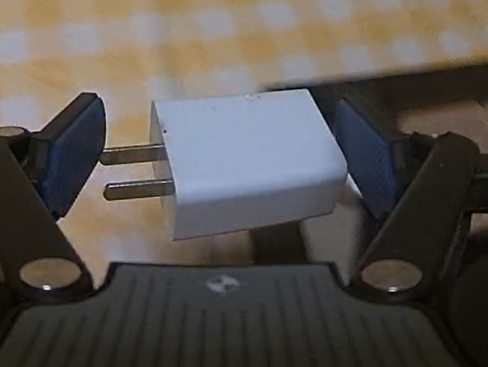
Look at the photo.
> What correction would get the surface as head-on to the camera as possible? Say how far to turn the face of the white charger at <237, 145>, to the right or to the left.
turn it to the left by 6 degrees
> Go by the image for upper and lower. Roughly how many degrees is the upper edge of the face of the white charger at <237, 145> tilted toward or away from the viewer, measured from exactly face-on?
away from the viewer by 41 degrees
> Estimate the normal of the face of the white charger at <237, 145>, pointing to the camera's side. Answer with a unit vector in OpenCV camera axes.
(0.08, -0.60, -0.80)
